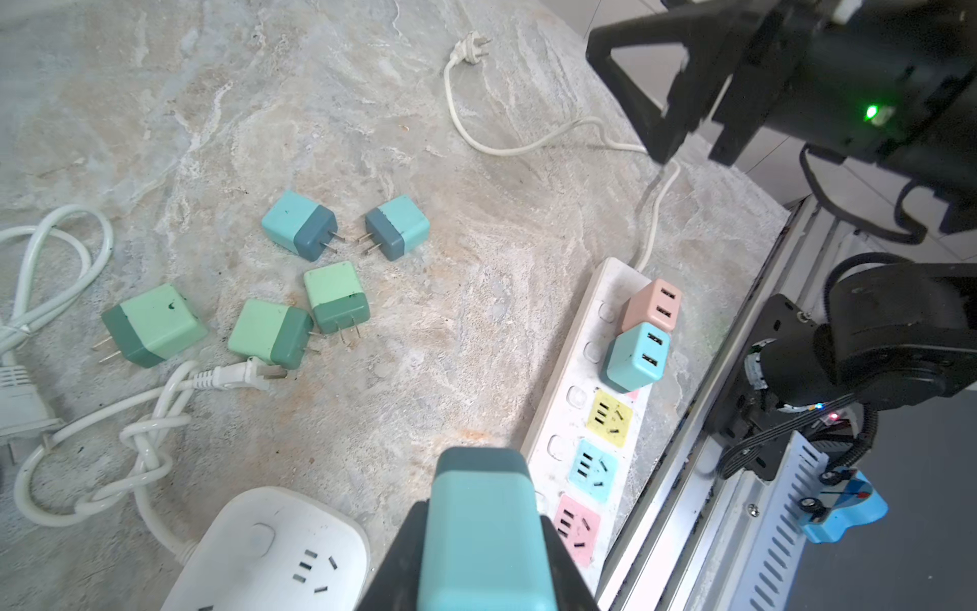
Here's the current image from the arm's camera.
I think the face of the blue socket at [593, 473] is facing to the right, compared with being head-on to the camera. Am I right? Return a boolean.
true
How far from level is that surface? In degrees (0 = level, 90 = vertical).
0°
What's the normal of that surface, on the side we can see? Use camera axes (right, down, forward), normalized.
(0.24, -0.41, -0.88)
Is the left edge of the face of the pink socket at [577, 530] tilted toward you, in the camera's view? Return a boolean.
true
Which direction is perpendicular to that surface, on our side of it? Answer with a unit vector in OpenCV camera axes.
(0.23, -0.41, -0.88)
